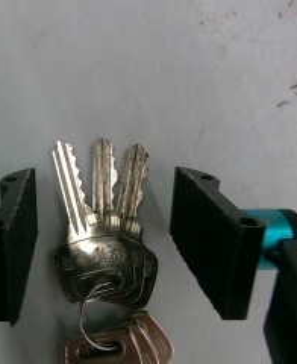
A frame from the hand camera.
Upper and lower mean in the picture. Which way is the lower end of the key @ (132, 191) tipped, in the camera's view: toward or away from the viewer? Toward the viewer.
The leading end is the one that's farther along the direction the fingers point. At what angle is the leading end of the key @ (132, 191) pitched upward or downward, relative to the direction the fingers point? 62° upward.
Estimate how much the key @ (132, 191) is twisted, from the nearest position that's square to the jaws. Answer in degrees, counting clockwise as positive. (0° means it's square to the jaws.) 11
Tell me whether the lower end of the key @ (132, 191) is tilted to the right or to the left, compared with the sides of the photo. To the left.
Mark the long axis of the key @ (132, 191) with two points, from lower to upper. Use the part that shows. (125, 238) and (138, 144)
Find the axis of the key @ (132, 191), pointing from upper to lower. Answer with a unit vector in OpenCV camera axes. (-0.13, 0.97, -0.22)
